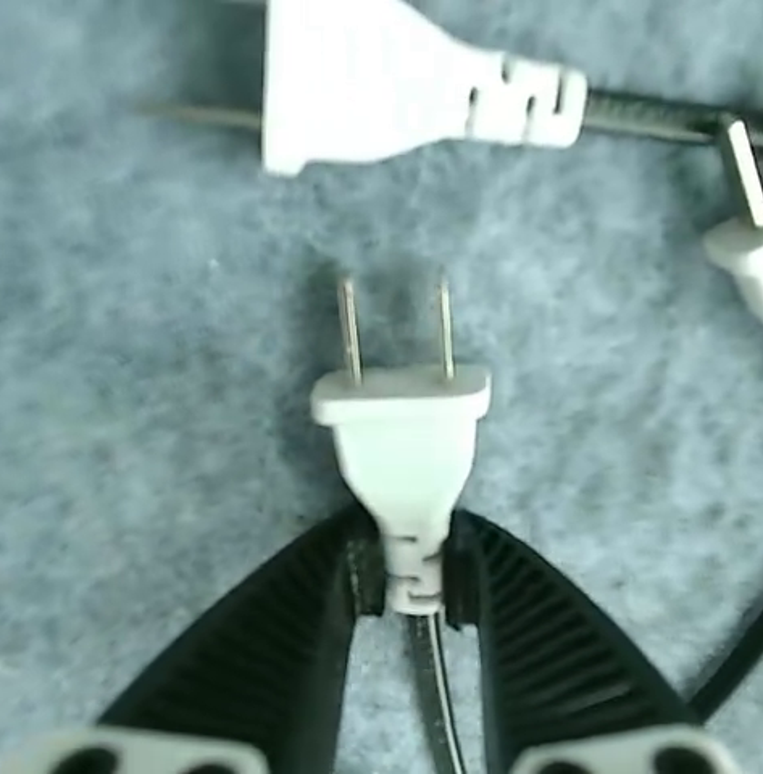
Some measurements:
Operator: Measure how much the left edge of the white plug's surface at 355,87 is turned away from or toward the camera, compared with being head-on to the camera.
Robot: Toward by 8 degrees
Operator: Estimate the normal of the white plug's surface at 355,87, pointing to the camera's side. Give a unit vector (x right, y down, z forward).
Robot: x=0.16, y=0.45, z=-0.88
